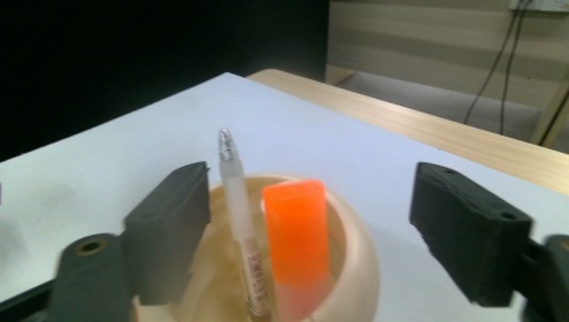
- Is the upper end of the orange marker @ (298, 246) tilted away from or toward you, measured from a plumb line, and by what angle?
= 23 degrees away
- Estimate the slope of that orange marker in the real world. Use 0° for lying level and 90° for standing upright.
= 67 degrees
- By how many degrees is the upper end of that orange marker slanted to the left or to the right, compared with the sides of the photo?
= 5 degrees left
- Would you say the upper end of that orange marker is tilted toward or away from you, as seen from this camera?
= Toward
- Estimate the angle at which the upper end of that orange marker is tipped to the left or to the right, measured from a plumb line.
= 1 degree right
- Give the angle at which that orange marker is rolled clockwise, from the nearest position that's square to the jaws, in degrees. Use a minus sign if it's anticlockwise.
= -6
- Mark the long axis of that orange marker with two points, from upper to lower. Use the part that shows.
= (293, 181) and (305, 320)
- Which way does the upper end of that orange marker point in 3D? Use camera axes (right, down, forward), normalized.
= x=-0.09, y=-0.96, z=-0.25
